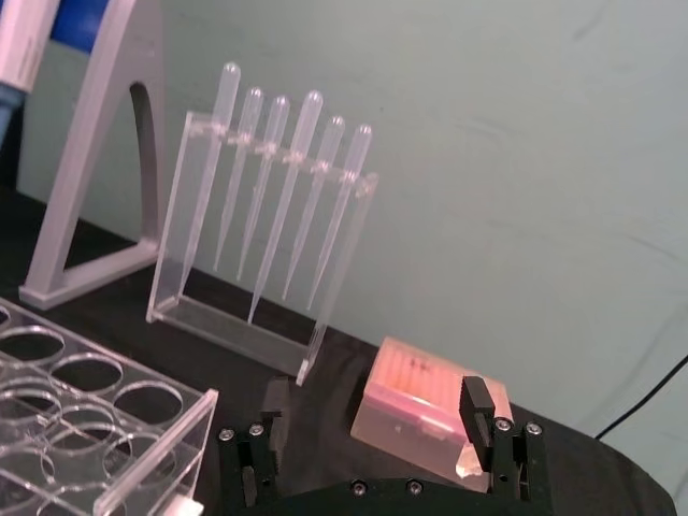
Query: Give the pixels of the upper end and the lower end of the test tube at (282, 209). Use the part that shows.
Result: (316, 91) and (249, 323)
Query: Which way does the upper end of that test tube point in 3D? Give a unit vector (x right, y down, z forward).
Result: (0.32, -0.88, -0.36)
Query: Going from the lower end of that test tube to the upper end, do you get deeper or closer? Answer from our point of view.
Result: Closer
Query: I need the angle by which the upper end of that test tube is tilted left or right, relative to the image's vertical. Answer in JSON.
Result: {"direction": "right", "degrees": 16}
